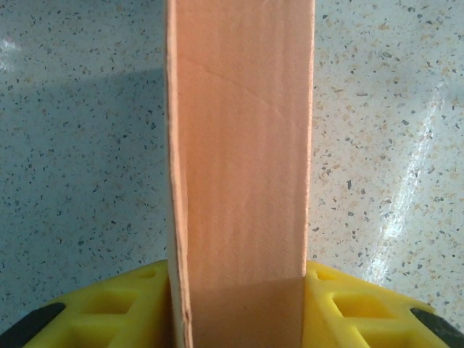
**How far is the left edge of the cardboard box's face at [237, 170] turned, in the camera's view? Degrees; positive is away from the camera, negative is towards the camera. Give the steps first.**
Normal (right, down, forward): x=0.12, y=0.07, z=-0.99
Result: -8

